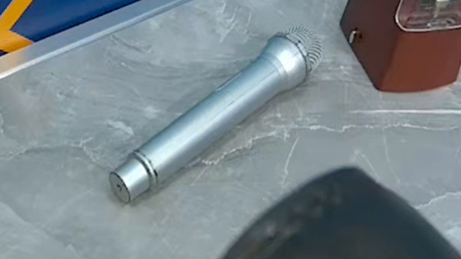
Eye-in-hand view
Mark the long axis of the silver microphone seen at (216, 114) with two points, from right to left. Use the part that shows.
(315, 37) and (114, 193)
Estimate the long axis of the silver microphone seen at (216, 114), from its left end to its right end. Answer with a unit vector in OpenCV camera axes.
(0.68, -0.51, 0.53)
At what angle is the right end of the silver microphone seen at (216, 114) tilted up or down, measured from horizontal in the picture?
up by 38°
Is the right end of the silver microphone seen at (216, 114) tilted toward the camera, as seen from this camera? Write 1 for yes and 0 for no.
0
